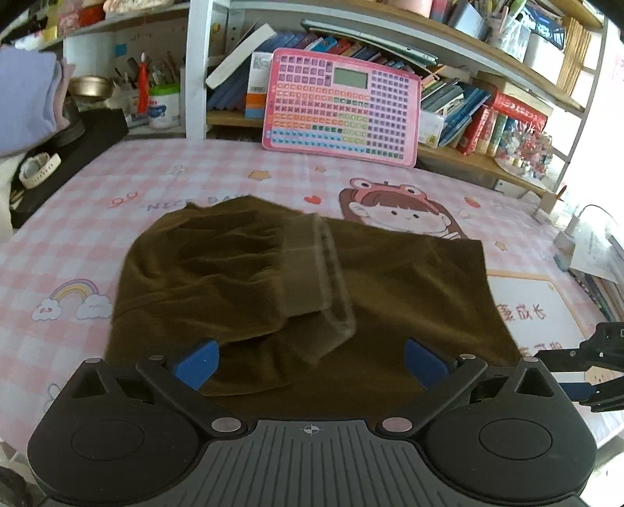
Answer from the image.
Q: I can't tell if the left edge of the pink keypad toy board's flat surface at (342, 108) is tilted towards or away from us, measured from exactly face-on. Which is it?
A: Towards
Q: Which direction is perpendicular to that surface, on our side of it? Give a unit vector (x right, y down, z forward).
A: [0.16, 0.26, -0.95]
